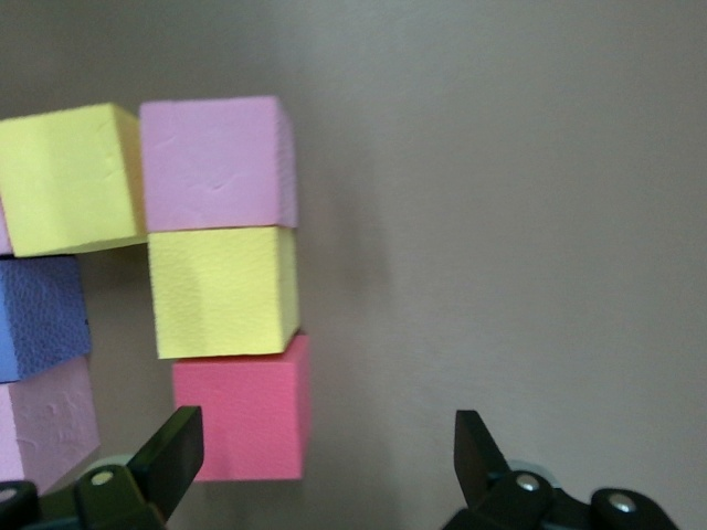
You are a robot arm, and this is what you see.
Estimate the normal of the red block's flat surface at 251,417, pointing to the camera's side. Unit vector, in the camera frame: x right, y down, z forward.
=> [0.04, 0.03, -1.00]
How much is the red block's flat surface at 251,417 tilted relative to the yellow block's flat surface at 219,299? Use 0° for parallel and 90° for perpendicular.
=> 1°.
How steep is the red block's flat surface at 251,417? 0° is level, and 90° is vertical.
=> 1°.
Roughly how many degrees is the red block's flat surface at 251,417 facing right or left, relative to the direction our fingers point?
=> Right by 3°.
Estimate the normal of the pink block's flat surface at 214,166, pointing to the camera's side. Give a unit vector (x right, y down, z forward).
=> [0.02, 0.04, -1.00]
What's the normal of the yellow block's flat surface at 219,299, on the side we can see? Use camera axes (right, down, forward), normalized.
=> [0.02, 0.04, -1.00]
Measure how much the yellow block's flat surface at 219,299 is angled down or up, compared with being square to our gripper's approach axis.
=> Up by 2°.
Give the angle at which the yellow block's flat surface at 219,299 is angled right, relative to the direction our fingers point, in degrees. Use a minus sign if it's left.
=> 2
